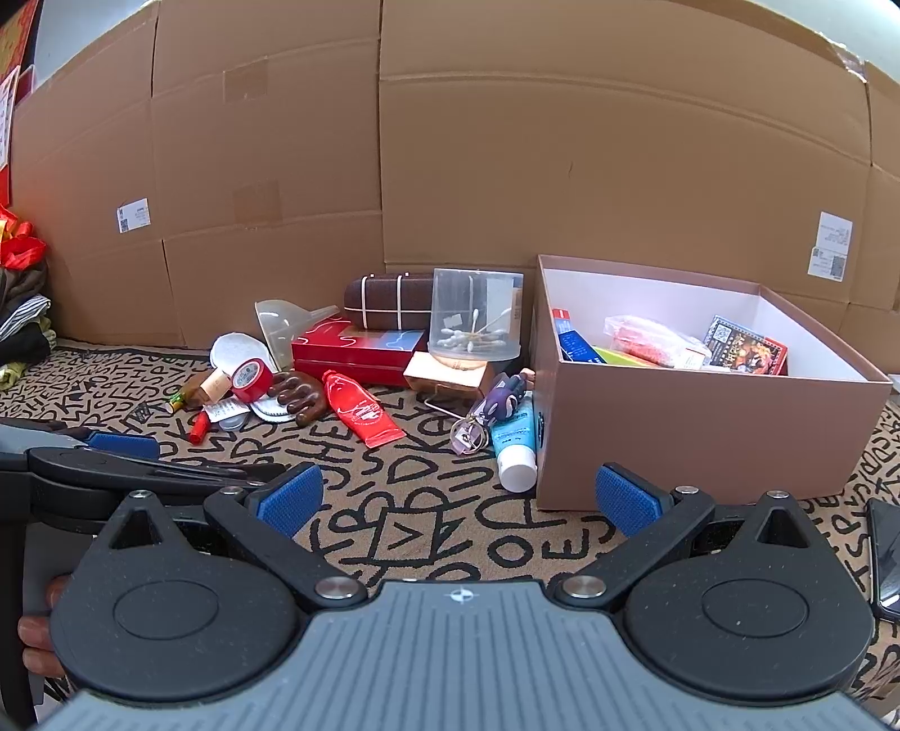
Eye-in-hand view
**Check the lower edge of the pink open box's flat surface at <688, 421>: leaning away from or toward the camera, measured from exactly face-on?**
Away from the camera

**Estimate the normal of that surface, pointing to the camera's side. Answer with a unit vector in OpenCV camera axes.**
[-0.15, 0.48, -0.87]

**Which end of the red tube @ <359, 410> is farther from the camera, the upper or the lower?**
The upper end

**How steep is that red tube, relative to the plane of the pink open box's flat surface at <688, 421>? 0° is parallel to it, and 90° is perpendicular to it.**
39 deg

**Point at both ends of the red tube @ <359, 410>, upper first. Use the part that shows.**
<324, 372> and <394, 447>

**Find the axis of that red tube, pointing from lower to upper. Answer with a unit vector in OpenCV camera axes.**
[-0.66, -0.50, 0.56]

